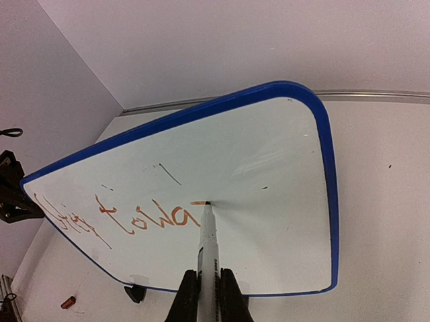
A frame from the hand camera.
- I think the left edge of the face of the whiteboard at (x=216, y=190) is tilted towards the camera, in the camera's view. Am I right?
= no
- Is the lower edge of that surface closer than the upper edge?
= no
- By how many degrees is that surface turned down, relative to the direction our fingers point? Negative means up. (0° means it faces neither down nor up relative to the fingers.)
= 12
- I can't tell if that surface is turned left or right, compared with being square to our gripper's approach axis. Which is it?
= left
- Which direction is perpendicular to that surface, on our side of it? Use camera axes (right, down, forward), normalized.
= [-0.21, 0.60, -0.77]
